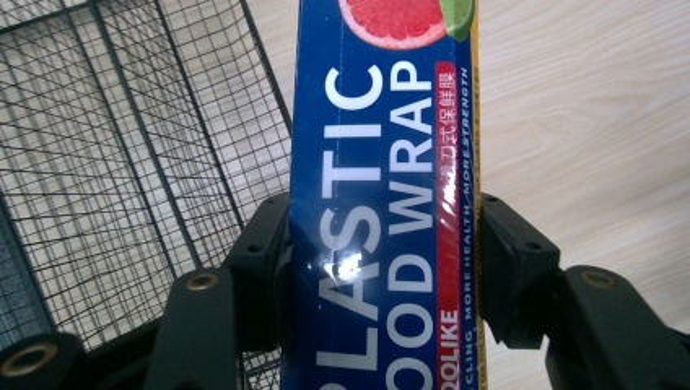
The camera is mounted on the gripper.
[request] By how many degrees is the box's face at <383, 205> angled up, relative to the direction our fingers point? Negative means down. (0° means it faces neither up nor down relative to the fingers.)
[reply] 25
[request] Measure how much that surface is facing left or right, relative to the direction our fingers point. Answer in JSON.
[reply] {"direction": "left", "degrees": 10}
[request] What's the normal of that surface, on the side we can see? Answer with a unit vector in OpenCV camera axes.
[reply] [-0.16, -0.14, -0.98]
